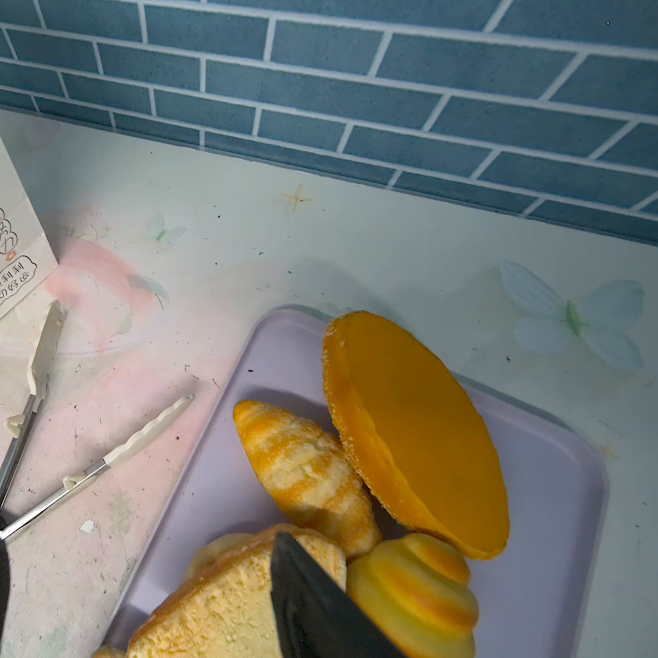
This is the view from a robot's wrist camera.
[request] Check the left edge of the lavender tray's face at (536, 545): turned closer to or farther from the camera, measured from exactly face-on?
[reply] Closer to the camera.
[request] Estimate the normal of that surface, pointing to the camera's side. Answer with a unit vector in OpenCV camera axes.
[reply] (0.28, -0.37, -0.88)
